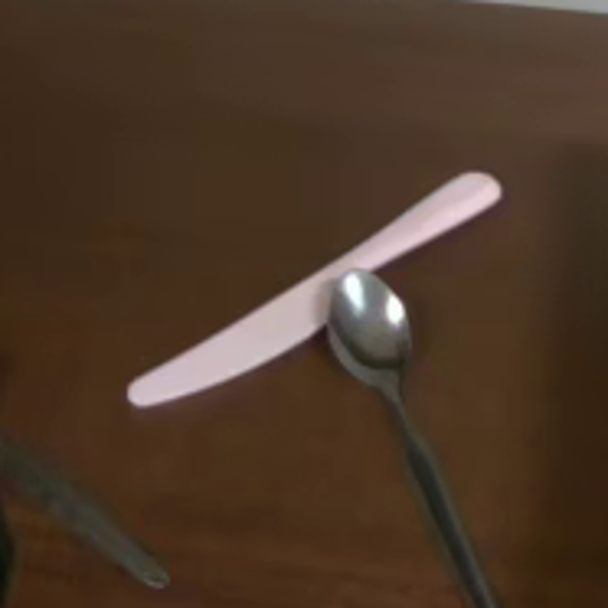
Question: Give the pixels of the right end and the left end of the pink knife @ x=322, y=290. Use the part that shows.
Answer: x=492, y=174 and x=138, y=414

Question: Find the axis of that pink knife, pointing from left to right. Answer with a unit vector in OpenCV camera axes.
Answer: [0.72, -0.48, 0.50]

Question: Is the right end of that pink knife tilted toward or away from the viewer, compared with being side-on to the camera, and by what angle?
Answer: away by 33 deg

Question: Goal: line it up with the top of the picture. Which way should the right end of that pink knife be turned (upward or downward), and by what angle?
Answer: turn it down by 34 deg

